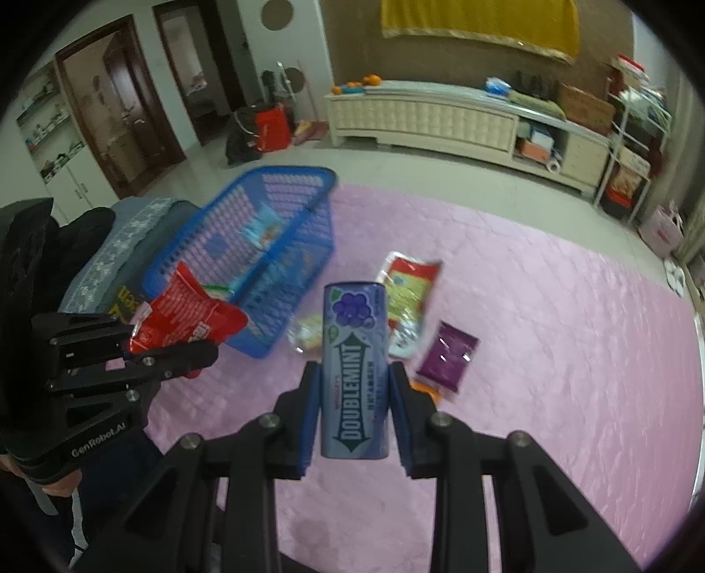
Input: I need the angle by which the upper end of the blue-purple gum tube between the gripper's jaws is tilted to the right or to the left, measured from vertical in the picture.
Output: Left by 1 deg.
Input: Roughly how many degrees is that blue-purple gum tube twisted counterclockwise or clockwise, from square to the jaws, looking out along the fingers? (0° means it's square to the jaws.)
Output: CCW by 1 deg.
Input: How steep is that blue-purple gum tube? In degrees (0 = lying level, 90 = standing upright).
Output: 17 deg.
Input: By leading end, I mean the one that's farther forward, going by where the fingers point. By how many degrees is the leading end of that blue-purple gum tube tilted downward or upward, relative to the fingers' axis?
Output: Up by 57 deg.
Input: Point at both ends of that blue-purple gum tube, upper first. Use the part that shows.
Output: 353,282 and 356,459
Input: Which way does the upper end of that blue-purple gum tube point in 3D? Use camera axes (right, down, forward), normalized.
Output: [-0.01, -0.94, 0.35]
